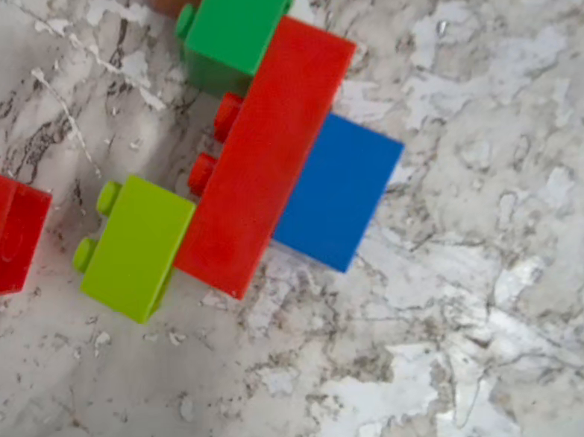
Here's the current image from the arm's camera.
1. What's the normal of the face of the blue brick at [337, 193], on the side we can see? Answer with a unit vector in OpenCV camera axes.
(0.16, -0.04, -0.99)
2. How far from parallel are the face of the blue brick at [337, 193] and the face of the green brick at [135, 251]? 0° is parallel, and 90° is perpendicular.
1 deg.
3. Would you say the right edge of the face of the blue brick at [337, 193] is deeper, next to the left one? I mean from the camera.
Yes.
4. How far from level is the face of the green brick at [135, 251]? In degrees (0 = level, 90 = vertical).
1 deg.
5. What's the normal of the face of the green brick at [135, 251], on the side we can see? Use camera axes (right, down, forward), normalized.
(0.14, -0.03, -0.99)
